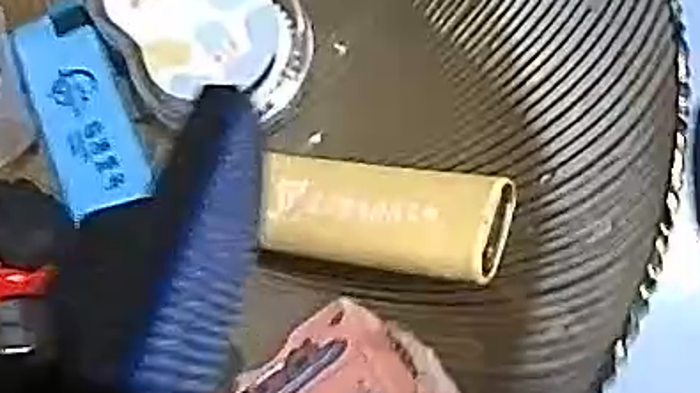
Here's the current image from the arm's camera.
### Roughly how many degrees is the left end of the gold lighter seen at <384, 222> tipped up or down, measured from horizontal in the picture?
9° up.

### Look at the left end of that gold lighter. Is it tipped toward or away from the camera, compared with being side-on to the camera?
Away.

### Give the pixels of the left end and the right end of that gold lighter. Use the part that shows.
<259, 199> and <511, 241>

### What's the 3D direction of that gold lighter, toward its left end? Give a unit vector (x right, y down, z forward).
x=-0.86, y=-0.14, z=0.48

